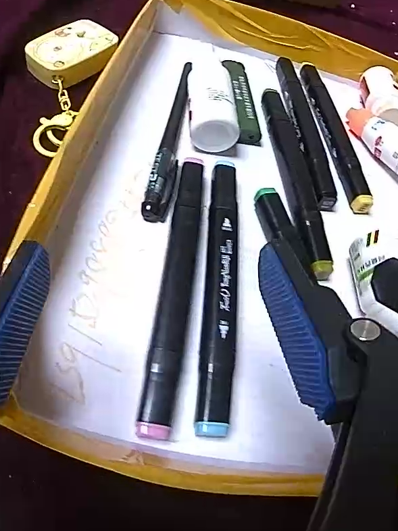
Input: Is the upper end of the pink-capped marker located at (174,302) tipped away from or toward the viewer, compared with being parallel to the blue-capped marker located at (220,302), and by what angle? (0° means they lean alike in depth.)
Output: 2 degrees away.
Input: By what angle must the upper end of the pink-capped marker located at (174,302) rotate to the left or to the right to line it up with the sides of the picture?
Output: Turn it 9 degrees left.
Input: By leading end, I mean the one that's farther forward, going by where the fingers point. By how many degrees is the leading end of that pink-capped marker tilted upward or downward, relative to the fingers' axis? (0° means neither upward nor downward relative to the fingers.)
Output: 29 degrees up.
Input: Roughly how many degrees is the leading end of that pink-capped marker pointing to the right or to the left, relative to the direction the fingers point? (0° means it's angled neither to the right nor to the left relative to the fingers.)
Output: 11 degrees right.
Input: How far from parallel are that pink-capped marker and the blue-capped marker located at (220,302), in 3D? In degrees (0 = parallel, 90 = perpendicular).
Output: 3 degrees.
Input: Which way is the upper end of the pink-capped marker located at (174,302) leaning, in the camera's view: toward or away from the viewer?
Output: Away.
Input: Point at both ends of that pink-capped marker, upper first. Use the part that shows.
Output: (194,162) and (151,439)
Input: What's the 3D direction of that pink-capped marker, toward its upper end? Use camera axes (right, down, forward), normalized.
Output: (0.10, -0.87, 0.48)
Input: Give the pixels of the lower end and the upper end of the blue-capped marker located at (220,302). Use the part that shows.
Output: (210,438) and (225,164)
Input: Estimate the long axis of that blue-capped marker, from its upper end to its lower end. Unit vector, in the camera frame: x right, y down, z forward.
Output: (-0.06, 0.89, -0.46)
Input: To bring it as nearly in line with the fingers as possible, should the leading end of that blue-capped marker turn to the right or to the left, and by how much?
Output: Turn it 9 degrees left.
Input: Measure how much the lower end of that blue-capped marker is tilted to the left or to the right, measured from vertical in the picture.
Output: 3 degrees left.
